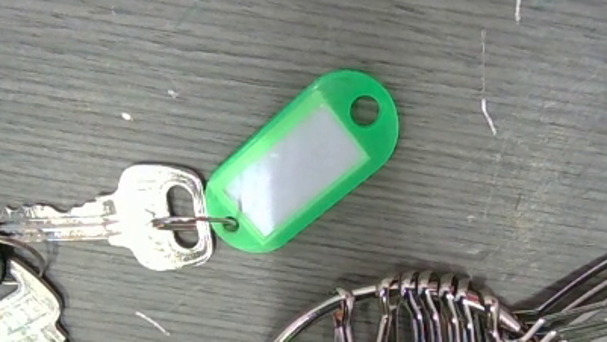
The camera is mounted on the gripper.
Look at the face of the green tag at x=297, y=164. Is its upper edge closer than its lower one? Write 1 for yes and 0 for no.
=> 1
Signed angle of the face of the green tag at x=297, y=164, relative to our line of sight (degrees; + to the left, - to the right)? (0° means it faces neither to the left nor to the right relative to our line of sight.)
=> 7
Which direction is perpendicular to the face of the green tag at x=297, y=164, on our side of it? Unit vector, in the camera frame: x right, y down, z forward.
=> (-0.11, 0.22, -0.97)
